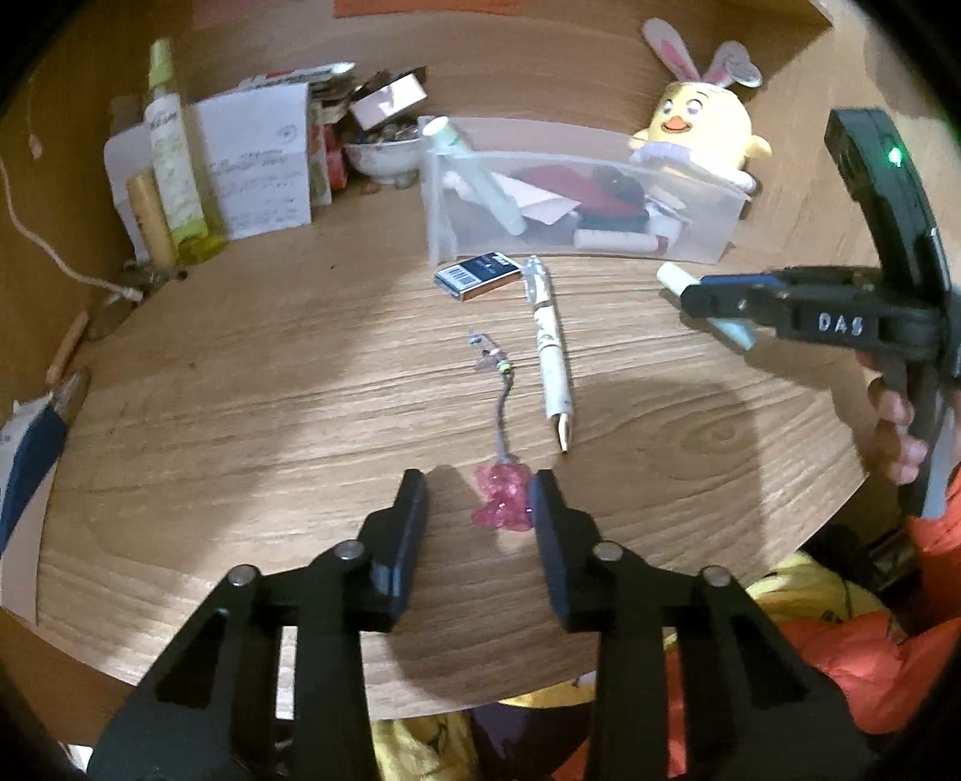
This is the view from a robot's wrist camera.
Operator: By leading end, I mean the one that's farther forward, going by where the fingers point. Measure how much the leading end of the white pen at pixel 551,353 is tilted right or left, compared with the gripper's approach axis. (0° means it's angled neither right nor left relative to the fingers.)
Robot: Right by 1 degree.
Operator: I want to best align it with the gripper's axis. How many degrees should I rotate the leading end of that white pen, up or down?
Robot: Turn it down by 35 degrees.
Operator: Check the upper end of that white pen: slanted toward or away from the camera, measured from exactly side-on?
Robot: Away.
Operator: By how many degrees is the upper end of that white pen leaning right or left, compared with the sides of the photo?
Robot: Left by 9 degrees.
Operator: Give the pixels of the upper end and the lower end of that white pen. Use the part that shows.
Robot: 533,255 and 565,452
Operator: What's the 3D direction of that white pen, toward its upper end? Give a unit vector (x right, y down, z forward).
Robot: (0.01, -0.77, 0.64)
